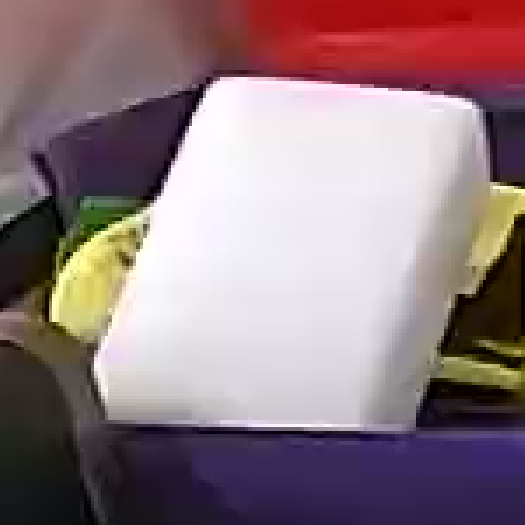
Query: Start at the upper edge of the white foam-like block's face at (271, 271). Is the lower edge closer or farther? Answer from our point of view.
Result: closer
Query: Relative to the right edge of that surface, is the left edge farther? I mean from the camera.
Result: yes
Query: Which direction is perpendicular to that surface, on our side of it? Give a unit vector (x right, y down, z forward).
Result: [-0.18, -0.59, -0.79]
